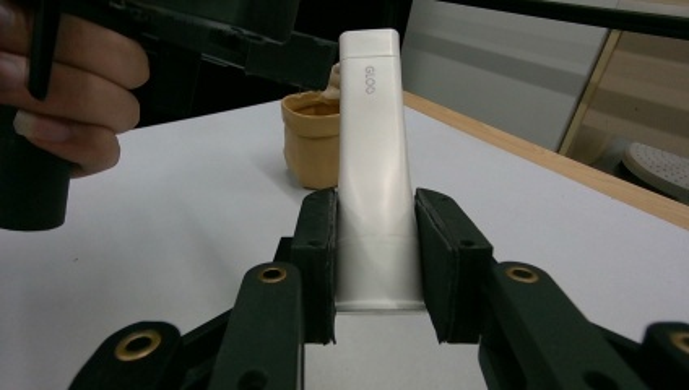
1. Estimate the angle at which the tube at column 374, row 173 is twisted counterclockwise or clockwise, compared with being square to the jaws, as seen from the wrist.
counterclockwise by 1°
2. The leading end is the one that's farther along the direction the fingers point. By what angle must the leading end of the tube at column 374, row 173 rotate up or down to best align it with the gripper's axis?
turn it down by 50°
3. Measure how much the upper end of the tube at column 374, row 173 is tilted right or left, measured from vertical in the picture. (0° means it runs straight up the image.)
left by 3°
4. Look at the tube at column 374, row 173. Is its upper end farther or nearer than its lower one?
farther
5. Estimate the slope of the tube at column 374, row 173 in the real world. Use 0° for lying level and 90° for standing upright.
33°
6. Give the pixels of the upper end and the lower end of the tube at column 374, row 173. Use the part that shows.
column 368, row 30 and column 380, row 310
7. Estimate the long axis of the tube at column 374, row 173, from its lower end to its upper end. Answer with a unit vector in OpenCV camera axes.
(-0.01, -0.93, 0.37)
